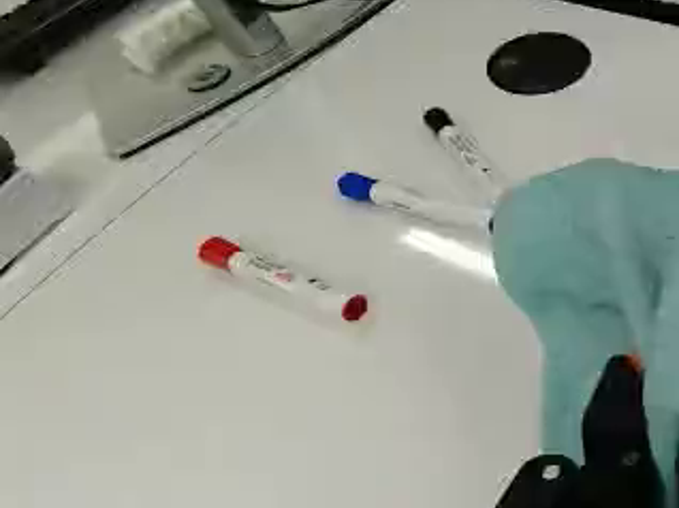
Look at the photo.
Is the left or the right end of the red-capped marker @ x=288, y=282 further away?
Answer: The left end
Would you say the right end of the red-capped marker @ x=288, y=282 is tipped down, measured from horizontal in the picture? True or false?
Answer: True
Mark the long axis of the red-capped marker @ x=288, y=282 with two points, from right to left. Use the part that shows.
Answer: x=364, y=314 and x=202, y=245
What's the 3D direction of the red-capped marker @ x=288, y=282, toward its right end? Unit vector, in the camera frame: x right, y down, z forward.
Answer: x=0.63, y=0.29, z=-0.72
